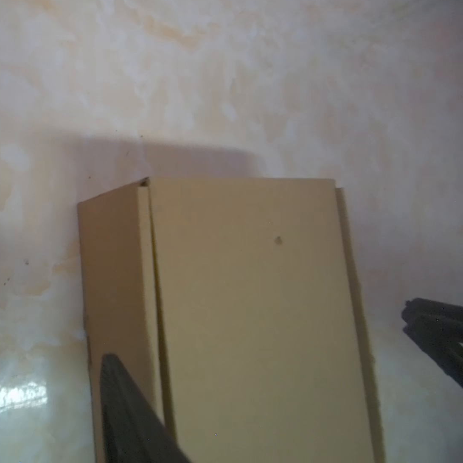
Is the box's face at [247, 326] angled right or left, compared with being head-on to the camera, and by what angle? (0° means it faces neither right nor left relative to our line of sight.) Right by 56 degrees
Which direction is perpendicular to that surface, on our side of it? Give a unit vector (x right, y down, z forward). (0.81, -0.07, -0.58)
